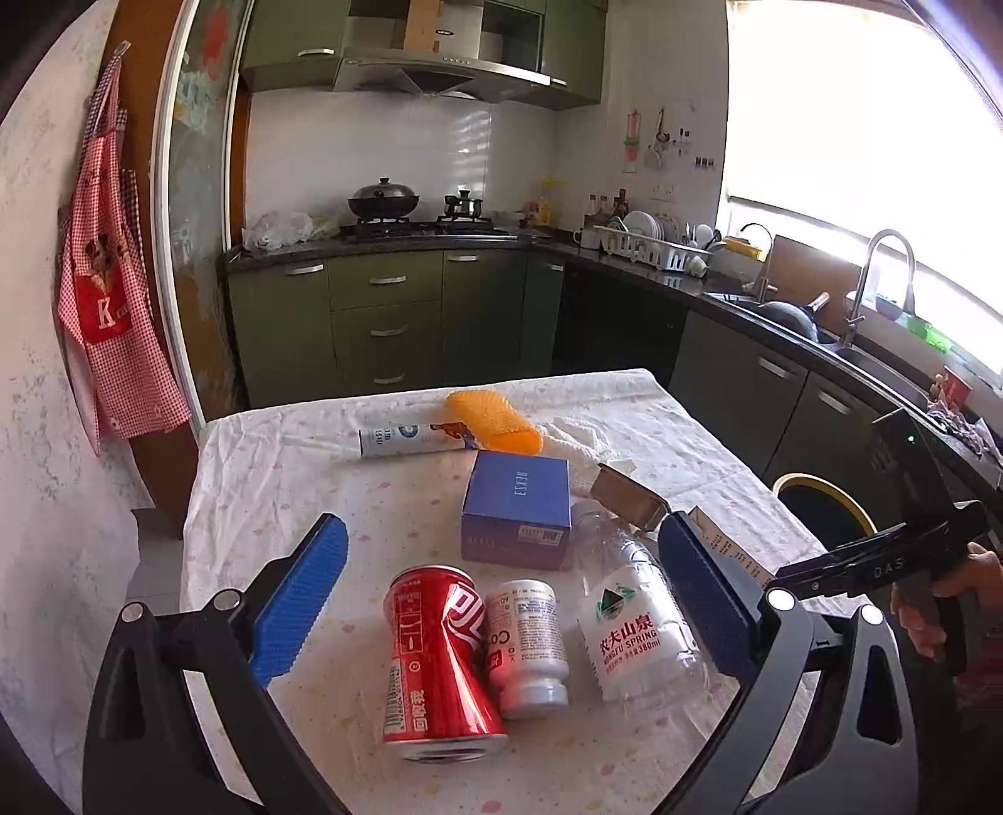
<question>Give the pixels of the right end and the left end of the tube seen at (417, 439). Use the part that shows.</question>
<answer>(476, 435) and (359, 444)</answer>
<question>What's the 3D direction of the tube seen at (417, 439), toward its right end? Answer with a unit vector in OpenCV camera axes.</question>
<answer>(0.89, -0.04, 0.46)</answer>
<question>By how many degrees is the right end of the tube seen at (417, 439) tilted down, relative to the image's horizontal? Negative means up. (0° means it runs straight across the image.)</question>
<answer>-4</answer>
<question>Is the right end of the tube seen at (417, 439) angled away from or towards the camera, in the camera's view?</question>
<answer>Away</answer>
